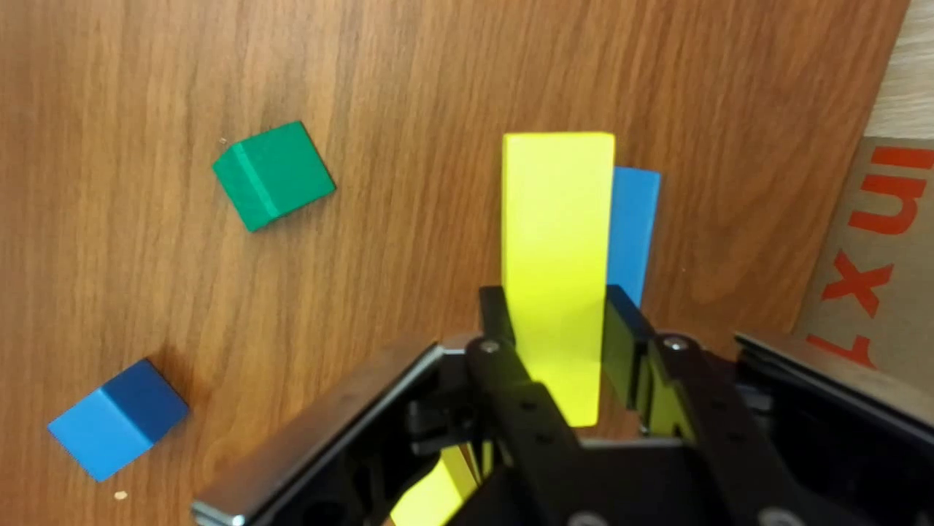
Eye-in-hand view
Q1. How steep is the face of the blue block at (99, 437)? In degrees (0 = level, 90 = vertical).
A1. 2°

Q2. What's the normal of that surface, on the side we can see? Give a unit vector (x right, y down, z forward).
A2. [-0.05, 0.20, -0.98]

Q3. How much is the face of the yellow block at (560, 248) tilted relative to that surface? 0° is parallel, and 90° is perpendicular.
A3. 7°

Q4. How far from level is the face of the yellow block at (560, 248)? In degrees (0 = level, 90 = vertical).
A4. 5°

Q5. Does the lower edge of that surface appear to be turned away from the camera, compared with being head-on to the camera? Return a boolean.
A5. true

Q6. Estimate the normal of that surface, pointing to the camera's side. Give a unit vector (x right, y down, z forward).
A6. [0.05, 0.26, -0.97]

